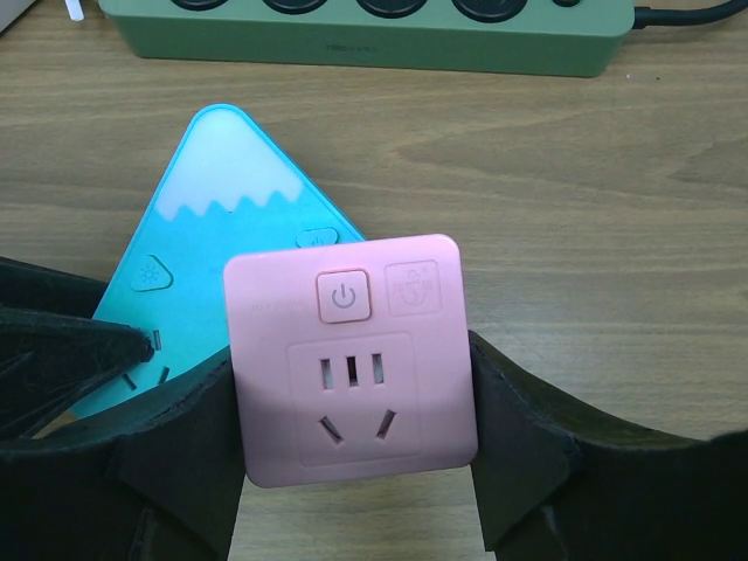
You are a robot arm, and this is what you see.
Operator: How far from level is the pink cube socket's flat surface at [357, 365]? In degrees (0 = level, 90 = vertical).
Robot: 12 degrees
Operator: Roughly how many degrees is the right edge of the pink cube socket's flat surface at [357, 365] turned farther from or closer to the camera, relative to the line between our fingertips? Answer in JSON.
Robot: {"direction": "closer", "degrees": 1}
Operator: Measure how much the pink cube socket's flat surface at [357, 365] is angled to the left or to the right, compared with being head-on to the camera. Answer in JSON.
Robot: {"direction": "left", "degrees": 4}
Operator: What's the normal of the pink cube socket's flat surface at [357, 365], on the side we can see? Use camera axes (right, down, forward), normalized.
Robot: x=-0.03, y=0.01, z=-1.00
